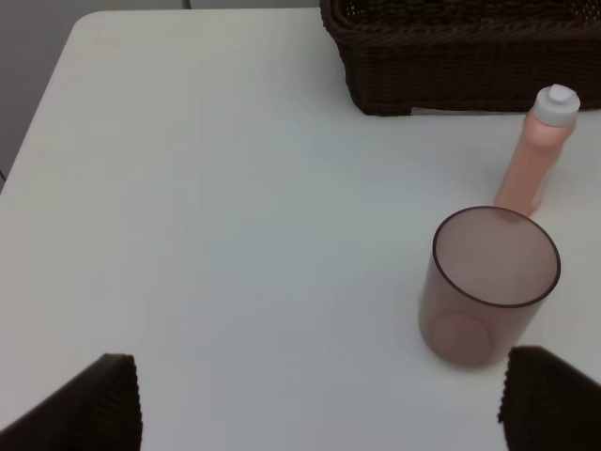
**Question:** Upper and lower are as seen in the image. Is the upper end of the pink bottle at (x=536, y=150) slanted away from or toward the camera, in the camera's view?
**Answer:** toward

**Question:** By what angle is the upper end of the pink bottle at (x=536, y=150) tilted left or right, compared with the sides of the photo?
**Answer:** 24 degrees right

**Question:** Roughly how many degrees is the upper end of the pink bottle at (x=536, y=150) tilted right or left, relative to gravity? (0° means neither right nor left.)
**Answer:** 2 degrees right

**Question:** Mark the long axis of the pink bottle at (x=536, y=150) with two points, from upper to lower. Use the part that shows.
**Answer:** (x=564, y=86) and (x=510, y=210)

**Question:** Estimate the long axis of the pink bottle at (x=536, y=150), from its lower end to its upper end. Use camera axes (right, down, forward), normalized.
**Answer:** (-0.02, -0.60, -0.80)

